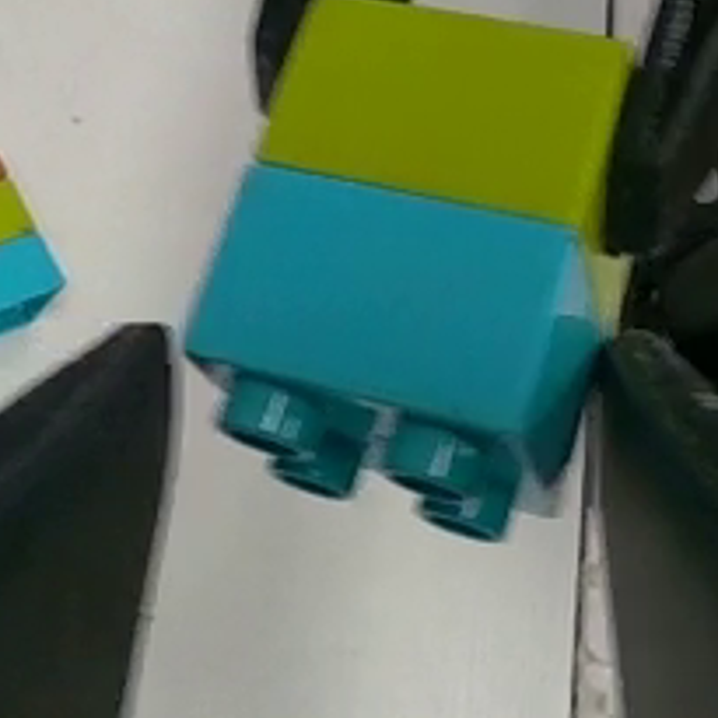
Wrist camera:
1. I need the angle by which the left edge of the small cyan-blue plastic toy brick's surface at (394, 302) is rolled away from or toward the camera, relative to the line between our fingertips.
Away by 11°
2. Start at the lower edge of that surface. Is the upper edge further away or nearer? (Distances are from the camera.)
Further away
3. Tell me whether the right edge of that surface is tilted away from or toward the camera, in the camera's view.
Toward
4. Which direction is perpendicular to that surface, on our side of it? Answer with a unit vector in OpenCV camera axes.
[-0.24, -0.27, -0.93]
